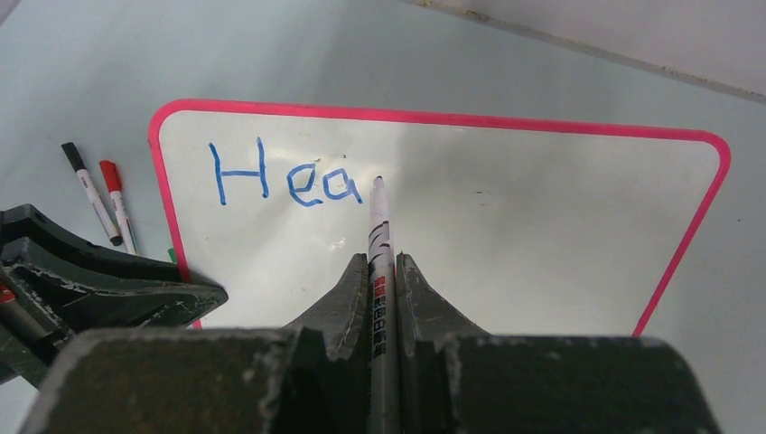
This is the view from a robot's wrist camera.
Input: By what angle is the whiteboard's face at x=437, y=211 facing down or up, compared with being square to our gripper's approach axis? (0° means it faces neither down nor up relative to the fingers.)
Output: up by 23 degrees
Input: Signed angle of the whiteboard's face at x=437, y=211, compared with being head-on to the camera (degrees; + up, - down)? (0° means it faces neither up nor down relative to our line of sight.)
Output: -27
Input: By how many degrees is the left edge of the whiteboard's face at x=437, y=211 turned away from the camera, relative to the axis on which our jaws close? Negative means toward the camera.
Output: -1
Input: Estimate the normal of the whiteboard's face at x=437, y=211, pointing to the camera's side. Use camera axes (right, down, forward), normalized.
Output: x=0.01, y=0.46, z=-0.89
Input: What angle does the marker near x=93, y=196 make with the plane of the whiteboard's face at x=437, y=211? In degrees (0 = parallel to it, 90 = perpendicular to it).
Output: 36 degrees
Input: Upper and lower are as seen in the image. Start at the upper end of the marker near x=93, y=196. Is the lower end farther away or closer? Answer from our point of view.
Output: closer
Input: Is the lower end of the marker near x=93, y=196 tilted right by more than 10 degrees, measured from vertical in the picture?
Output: yep
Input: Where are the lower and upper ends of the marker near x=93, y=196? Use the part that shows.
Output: x=118, y=245 and x=67, y=143
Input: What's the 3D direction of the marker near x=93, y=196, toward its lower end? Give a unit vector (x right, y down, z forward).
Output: x=0.57, y=0.79, z=-0.24
